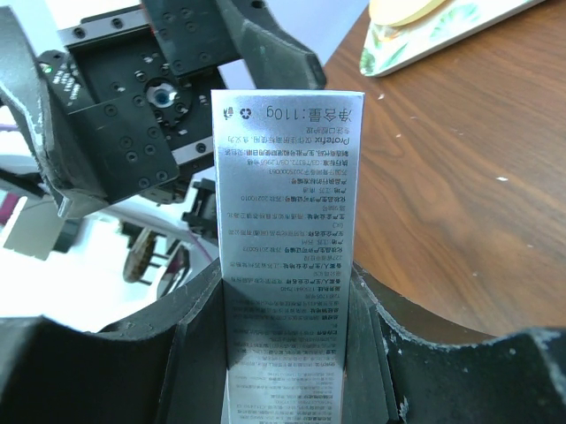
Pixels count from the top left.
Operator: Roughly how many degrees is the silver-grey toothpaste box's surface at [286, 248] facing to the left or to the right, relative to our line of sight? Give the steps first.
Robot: Normal (right, down, forward): [-0.02, 0.23, -0.97]
Result: To the left by 1°.
